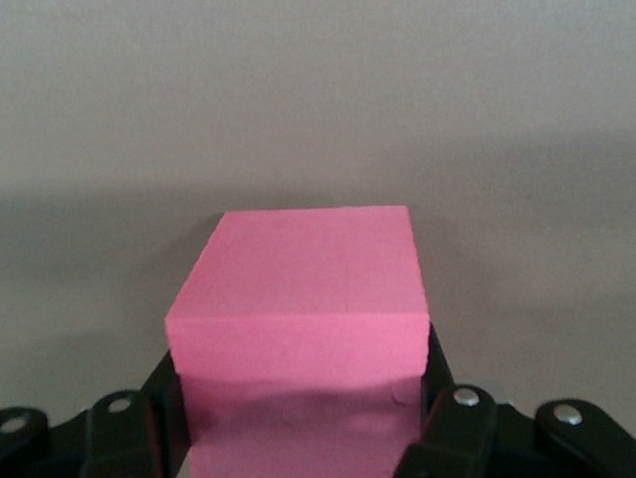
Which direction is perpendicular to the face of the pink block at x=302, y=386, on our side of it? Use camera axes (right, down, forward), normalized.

(-0.07, 0.44, -0.90)

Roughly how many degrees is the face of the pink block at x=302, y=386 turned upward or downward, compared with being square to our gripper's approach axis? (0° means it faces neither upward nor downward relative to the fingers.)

10° down

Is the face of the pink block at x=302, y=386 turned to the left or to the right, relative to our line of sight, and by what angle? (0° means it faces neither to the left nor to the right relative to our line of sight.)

7° left

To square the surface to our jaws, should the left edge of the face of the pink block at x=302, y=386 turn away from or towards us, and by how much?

Turn it 2° towards us

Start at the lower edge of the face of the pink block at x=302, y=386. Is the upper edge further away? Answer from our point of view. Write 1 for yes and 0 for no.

0

